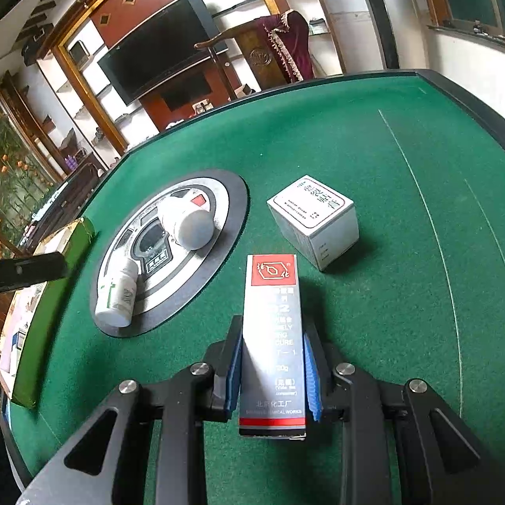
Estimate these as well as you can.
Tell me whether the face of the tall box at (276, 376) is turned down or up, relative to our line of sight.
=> up
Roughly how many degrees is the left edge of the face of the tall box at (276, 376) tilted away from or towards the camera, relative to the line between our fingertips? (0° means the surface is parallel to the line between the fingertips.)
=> 4 degrees away
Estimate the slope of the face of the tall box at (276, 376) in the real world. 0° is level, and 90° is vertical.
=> 16 degrees
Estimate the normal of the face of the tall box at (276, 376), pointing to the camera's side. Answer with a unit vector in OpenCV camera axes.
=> (-0.12, -0.66, -0.74)
